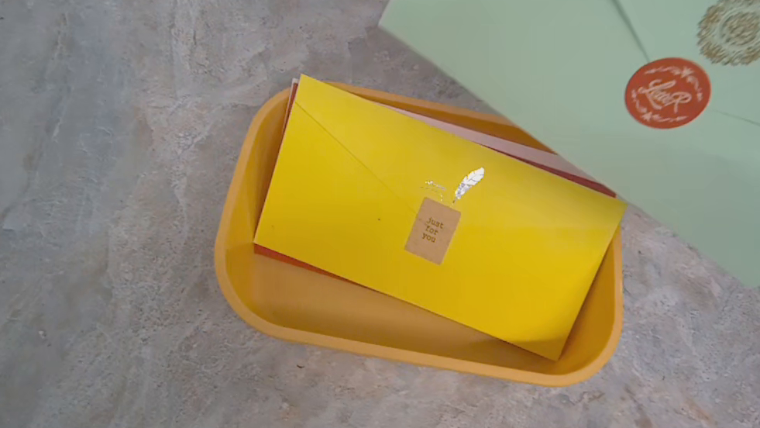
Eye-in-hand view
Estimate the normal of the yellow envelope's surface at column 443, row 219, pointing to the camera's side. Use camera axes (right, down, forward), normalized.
[-0.11, 0.24, -0.97]
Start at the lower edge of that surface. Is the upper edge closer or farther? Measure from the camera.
closer
